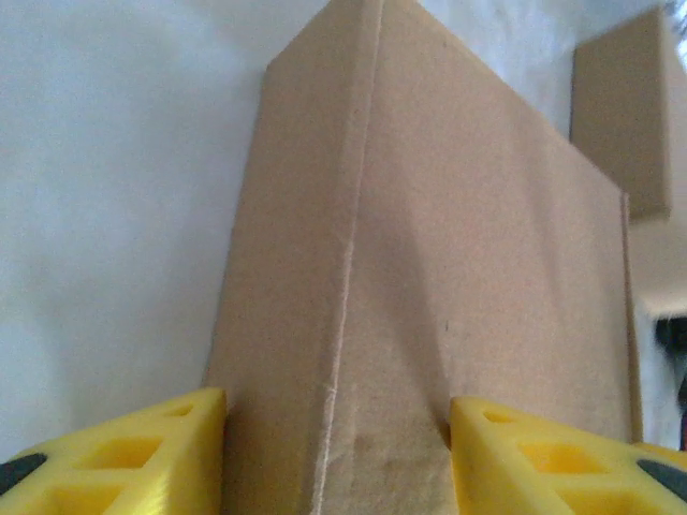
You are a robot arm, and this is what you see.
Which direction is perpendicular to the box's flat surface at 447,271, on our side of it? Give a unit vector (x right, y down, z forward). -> (0.63, -0.15, -0.76)
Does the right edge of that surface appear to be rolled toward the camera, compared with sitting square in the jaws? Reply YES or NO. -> NO
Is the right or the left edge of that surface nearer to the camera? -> the left edge
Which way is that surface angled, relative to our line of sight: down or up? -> up
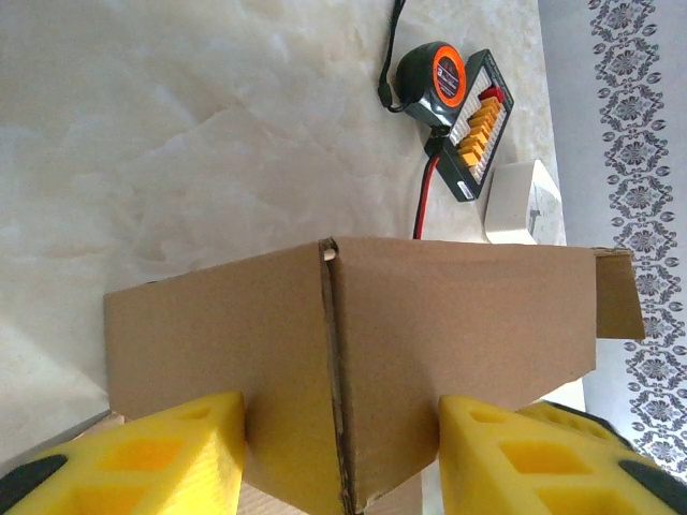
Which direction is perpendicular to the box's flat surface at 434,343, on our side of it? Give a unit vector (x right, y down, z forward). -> (0.69, -0.06, -0.72)
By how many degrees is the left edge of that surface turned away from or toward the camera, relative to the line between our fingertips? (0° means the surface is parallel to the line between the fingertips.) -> toward the camera by 43°
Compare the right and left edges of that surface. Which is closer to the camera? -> the left edge
